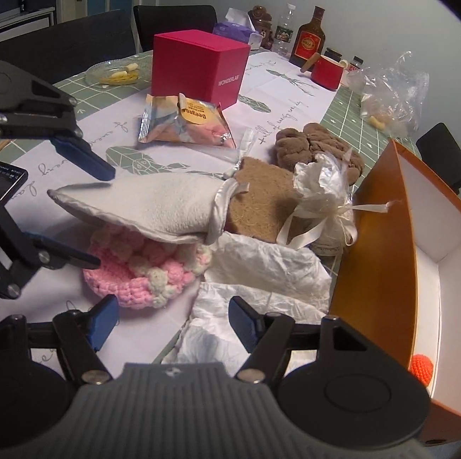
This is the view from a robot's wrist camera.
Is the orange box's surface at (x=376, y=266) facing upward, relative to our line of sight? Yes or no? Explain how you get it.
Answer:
Normal (right, down, forward): x=-0.86, y=-0.50, z=0.06
Result: Yes.
